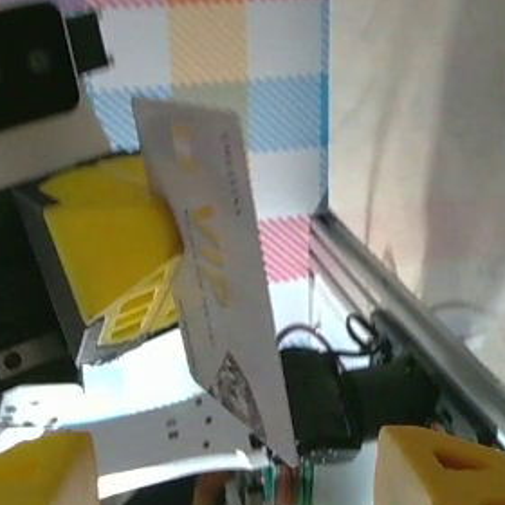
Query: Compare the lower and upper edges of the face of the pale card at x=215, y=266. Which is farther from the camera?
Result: lower
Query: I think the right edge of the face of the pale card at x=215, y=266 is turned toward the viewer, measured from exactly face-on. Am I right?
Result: yes
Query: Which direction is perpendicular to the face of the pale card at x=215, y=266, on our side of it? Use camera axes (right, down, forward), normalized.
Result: [-0.83, 0.33, -0.44]
